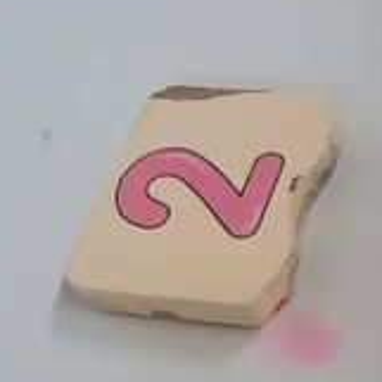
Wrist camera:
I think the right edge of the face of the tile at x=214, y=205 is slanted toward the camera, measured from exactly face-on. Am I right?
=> yep
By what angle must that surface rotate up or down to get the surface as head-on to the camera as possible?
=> turn it down by 41°
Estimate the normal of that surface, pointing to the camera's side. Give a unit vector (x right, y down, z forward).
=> (-0.34, -0.63, -0.69)
